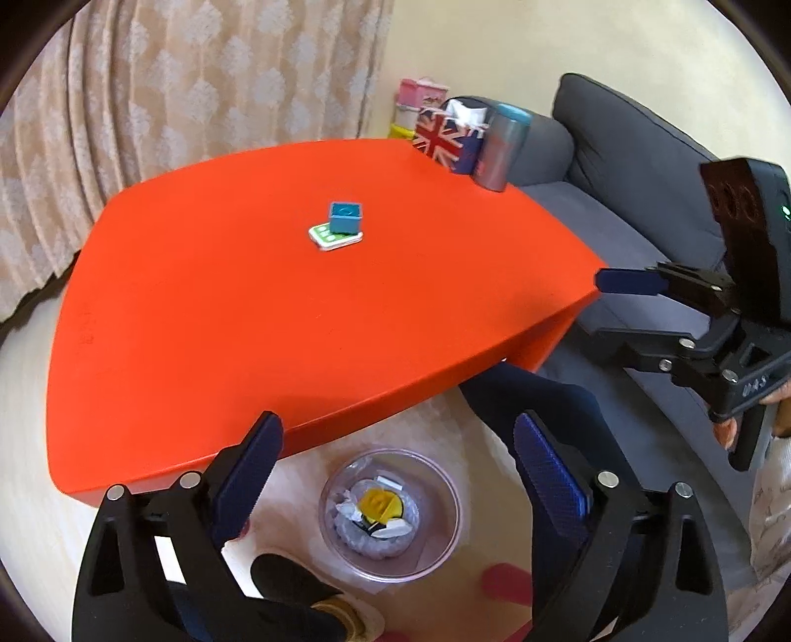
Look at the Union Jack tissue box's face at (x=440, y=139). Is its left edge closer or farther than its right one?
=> Farther.
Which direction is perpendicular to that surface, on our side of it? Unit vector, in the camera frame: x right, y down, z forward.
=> (-0.88, 0.26, -0.40)
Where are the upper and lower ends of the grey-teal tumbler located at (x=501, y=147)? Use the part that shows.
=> (x=516, y=107) and (x=486, y=188)
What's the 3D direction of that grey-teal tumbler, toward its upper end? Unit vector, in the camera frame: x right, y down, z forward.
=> (0.18, -0.65, -0.74)
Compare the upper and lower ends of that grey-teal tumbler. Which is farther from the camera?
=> Lower.
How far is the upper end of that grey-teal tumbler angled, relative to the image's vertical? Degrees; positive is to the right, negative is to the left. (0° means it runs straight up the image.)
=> 20
